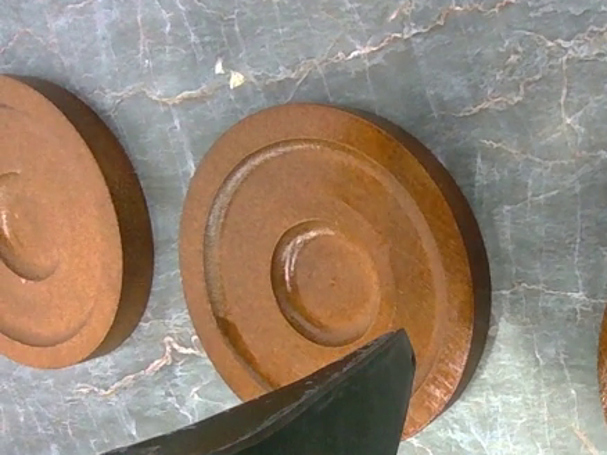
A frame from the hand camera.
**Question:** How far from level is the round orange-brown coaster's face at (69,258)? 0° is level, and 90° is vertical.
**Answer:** 6°.

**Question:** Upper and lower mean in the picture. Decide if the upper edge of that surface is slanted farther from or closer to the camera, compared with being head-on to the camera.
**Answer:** Closer.

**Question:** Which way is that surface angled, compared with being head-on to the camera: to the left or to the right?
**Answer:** Left.

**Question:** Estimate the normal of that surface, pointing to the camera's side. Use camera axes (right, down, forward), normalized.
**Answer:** x=-0.73, y=0.09, z=-0.67

